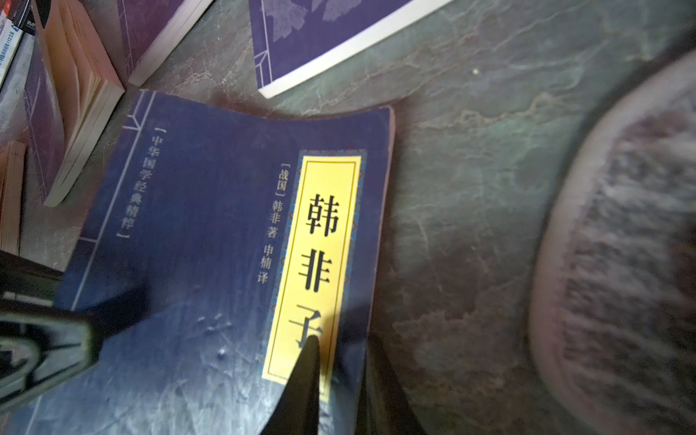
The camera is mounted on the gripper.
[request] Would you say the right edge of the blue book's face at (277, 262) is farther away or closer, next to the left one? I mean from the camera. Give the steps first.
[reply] Normal (right, down, forward): [-0.29, -0.19, -0.94]
Result: Closer.
